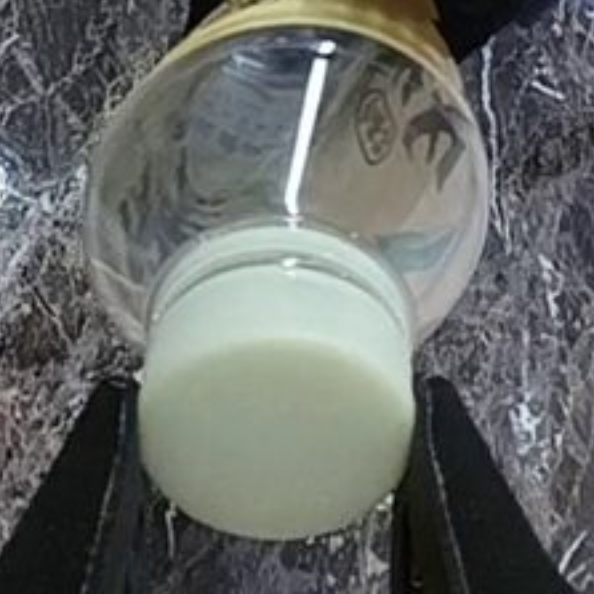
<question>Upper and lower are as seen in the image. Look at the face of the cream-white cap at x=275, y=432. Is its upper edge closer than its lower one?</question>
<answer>yes</answer>
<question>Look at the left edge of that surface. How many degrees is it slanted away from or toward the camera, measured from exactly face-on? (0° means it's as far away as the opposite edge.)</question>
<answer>1 degree away from the camera</answer>
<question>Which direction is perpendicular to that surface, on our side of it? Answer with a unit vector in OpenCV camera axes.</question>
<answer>x=0.01, y=0.44, z=-0.90</answer>
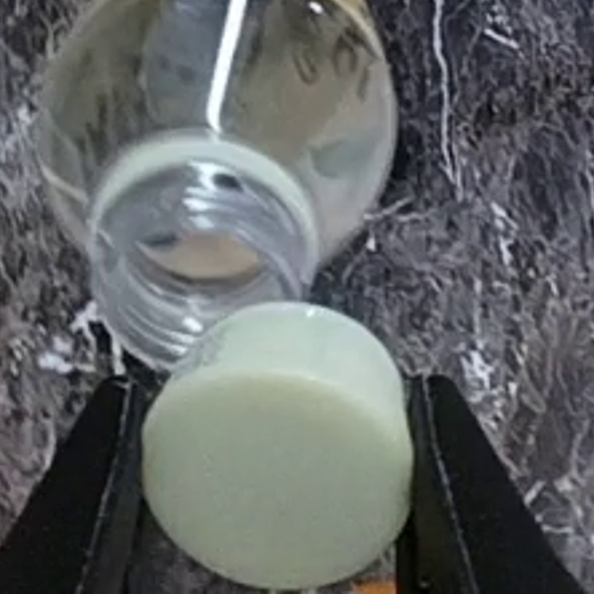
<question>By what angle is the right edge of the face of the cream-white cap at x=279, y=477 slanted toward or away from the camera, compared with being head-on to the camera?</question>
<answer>5 degrees toward the camera</answer>
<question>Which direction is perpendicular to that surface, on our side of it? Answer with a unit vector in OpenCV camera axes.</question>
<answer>x=-0.05, y=0.35, z=-0.94</answer>
